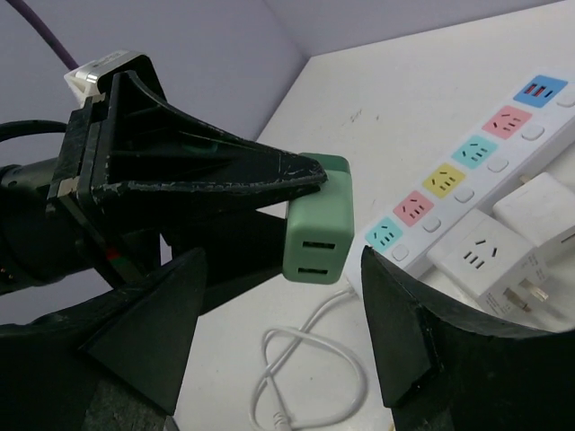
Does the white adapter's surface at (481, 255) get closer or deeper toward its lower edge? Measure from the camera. closer
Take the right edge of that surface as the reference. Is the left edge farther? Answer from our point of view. yes
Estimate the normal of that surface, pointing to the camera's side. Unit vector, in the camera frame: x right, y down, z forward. x=-0.63, y=-0.50, z=-0.59
